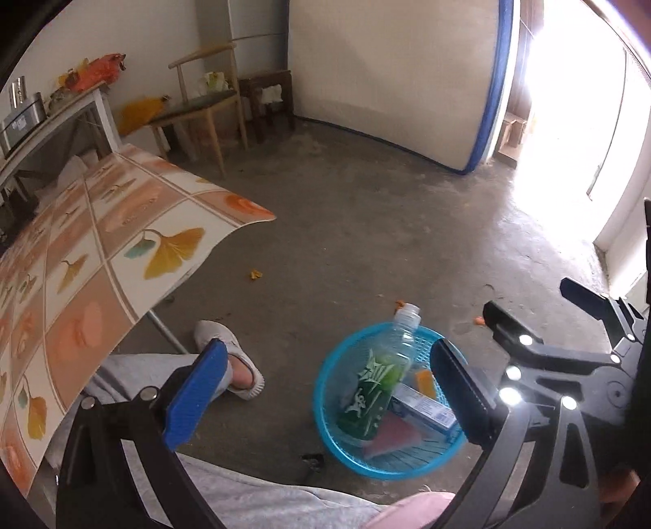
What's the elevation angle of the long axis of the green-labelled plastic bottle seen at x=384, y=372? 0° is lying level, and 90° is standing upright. 18 deg.
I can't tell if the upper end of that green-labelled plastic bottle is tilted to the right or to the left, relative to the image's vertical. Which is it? Right.
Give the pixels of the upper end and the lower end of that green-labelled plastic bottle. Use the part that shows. x=411, y=304 and x=351, y=437
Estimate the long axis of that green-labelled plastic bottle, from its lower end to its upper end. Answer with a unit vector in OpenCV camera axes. (0.42, -0.86, 0.29)
